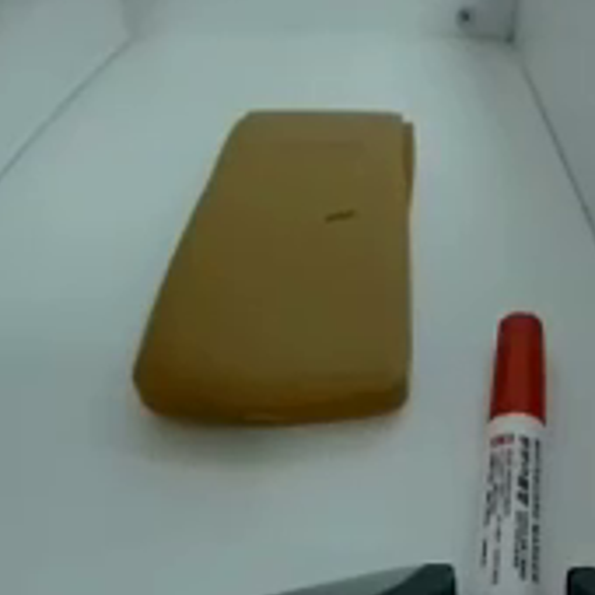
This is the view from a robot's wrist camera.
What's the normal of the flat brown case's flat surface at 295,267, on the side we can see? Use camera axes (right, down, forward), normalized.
x=-0.13, y=-0.68, z=-0.73
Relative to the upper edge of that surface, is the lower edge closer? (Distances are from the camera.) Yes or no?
yes
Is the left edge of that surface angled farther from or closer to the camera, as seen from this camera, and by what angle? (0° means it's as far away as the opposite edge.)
10 deg farther
